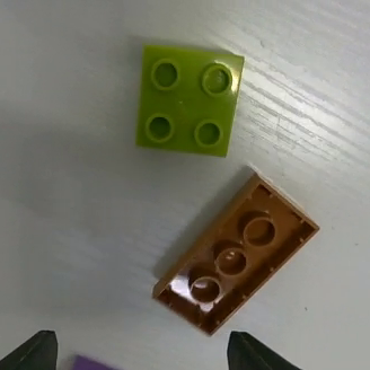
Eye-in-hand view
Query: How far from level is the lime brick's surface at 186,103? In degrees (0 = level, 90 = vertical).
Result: 1°
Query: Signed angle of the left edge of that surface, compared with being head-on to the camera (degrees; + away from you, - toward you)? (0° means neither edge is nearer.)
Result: -2
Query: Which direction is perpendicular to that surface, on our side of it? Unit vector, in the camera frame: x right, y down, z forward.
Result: x=0.02, y=0.28, z=-0.96
